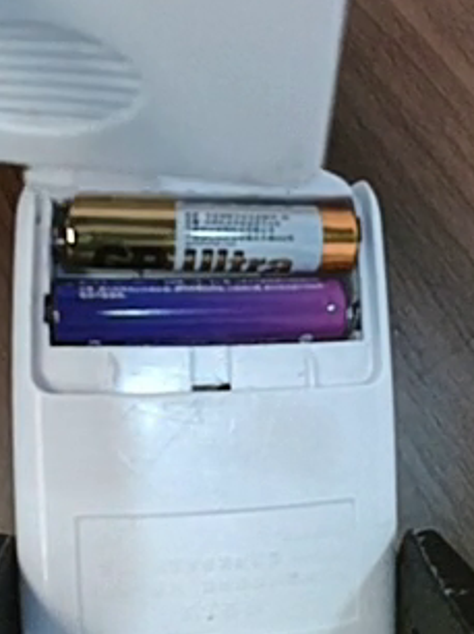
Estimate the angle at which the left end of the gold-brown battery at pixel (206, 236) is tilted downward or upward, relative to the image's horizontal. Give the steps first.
Ends: left (54, 231); right (359, 239)
Result: Up by 2 degrees.
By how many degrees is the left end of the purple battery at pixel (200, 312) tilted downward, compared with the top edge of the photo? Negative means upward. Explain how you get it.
Ends: left (50, 315); right (350, 306)
Result: 2
